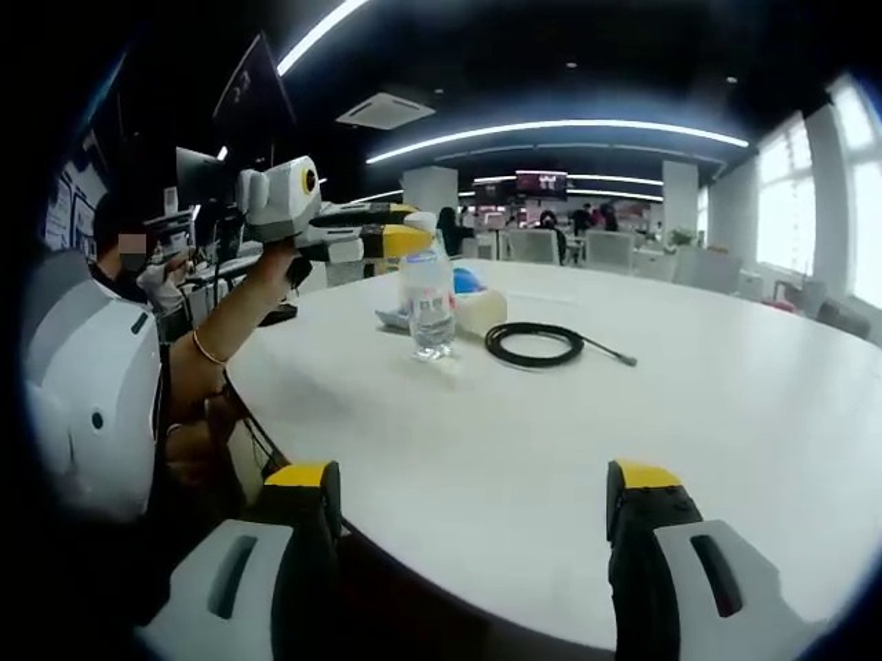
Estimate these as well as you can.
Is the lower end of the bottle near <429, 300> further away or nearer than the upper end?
Further away
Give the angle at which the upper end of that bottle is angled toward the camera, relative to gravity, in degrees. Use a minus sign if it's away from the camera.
6
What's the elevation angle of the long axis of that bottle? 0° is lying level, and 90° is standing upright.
83°
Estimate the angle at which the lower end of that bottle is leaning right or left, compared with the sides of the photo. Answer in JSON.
{"direction": "right", "degrees": 7}
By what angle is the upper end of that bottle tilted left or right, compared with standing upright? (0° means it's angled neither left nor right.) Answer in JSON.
{"direction": "left", "degrees": 3}
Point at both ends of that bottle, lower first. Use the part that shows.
<436, 358> and <423, 241>
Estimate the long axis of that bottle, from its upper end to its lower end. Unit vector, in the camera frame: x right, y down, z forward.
[0.10, 0.89, 0.45]
